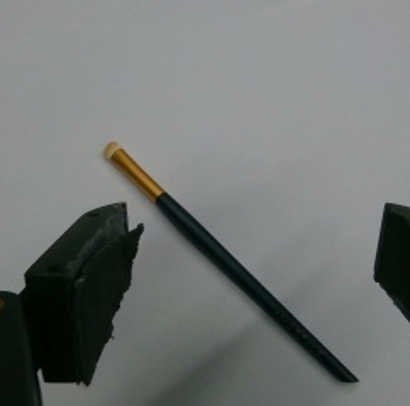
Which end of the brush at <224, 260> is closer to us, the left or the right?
The right end
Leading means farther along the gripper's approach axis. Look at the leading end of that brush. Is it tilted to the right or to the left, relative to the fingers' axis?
To the left
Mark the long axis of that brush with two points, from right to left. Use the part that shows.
<353, 384> and <106, 147>
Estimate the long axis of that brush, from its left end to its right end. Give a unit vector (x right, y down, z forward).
[0.68, 0.62, -0.38]
